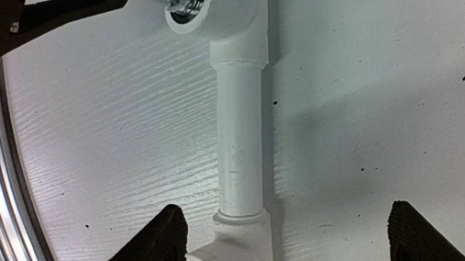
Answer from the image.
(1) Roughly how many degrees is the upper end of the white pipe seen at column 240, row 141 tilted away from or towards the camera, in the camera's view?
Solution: 5 deg towards
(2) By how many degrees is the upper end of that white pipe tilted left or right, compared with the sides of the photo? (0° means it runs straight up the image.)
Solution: 0 deg
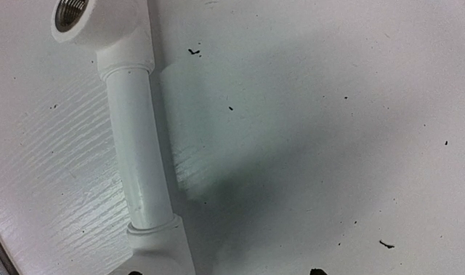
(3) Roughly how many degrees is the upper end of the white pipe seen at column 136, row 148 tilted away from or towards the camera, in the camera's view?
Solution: 3 deg away
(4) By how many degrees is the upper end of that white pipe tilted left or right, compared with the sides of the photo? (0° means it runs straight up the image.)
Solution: 11 deg left
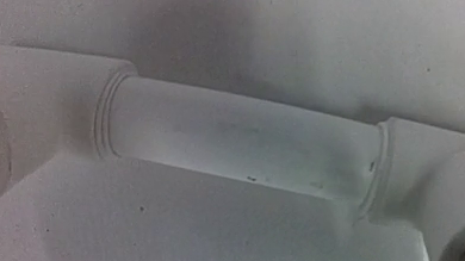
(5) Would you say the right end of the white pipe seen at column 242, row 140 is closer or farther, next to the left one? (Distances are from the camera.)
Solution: closer
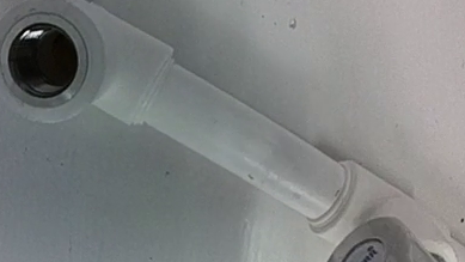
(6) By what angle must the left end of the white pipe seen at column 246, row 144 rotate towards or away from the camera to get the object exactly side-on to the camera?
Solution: turn it 15 deg away from the camera
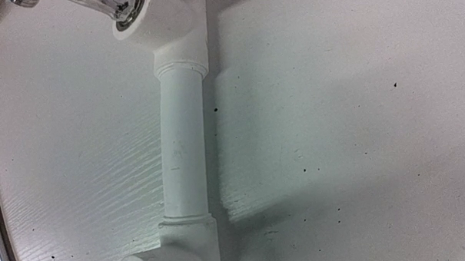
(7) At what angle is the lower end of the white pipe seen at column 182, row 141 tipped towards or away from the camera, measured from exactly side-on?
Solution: 13 deg towards
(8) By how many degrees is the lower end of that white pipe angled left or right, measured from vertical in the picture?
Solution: 3 deg right
